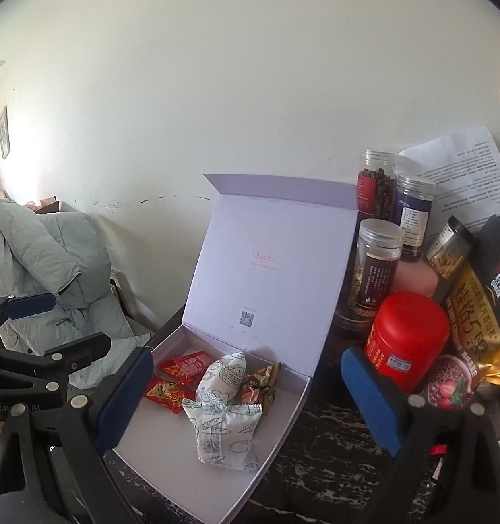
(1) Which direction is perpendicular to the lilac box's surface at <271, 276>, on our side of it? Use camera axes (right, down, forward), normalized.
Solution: [-0.43, -0.19, -0.88]
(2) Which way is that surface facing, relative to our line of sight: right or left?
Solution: Left
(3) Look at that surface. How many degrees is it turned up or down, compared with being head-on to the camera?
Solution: Up by 9°
